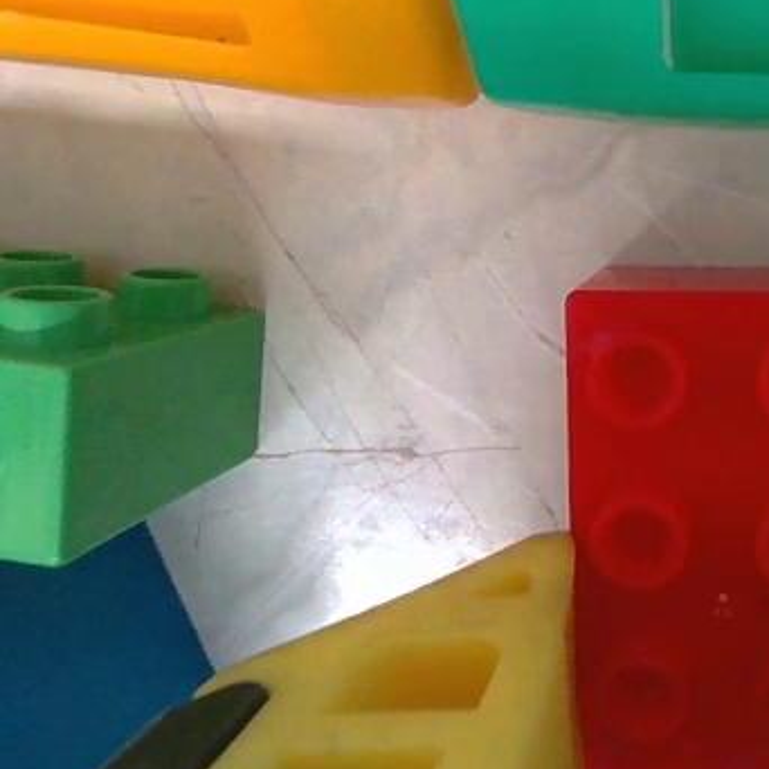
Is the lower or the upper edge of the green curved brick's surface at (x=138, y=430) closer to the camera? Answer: upper
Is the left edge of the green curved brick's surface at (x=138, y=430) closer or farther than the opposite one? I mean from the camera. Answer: closer
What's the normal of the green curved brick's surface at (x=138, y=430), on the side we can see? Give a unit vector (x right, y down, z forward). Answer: x=0.91, y=0.19, z=-0.36
